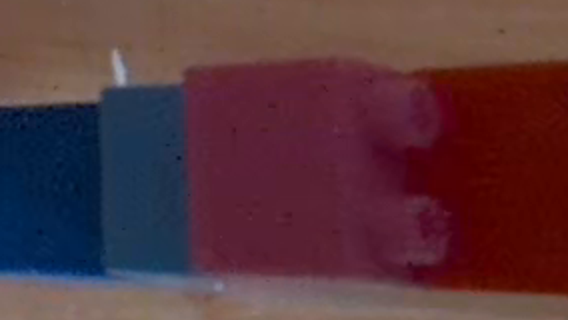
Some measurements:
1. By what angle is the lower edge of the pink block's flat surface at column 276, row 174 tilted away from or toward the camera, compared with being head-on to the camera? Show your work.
Normal (right, down, forward): (-0.45, -0.02, -0.89)
Result: Toward by 1°.
